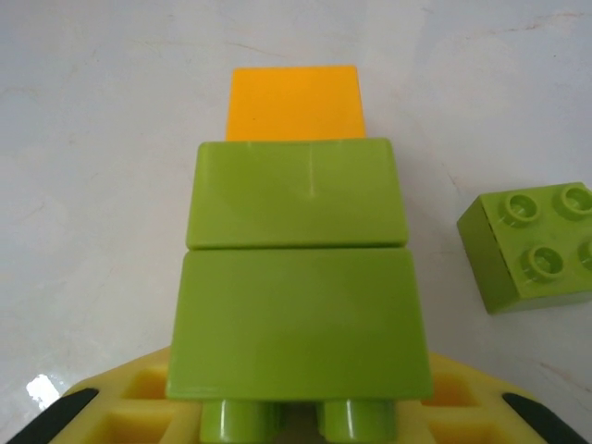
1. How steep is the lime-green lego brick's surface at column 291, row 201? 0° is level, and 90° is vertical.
2°
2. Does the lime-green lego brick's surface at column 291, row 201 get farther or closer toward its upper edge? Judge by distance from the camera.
Farther
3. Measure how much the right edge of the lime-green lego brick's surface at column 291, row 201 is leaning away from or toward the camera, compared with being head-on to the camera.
3° toward the camera
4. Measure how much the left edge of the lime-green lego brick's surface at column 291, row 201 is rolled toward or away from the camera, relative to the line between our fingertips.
2° away from the camera
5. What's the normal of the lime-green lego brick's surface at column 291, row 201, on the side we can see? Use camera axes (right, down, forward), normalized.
(-0.03, -0.41, -0.91)
